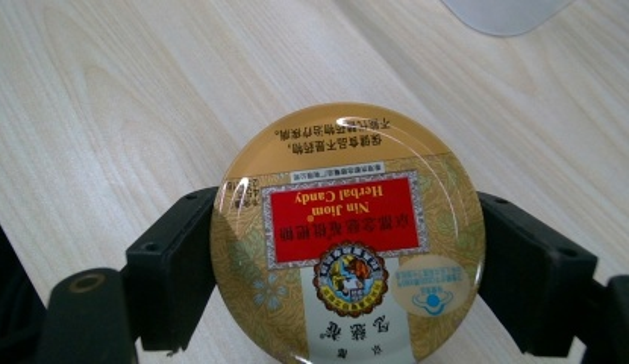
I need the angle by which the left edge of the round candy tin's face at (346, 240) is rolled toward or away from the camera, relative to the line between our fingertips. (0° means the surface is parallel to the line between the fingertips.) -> 3° away
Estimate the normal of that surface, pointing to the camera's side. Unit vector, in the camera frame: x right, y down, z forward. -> x=-0.02, y=-0.12, z=-0.99
